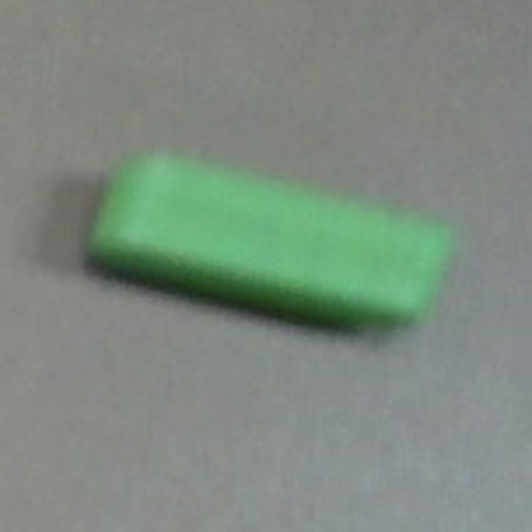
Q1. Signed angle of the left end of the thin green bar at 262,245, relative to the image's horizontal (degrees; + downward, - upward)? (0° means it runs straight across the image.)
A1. -17

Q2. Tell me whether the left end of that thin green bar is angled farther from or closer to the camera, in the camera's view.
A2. closer to the camera

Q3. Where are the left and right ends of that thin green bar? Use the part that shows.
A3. 105,195 and 434,298

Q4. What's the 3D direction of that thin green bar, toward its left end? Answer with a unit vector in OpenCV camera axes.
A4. x=-0.85, y=-0.37, z=-0.37

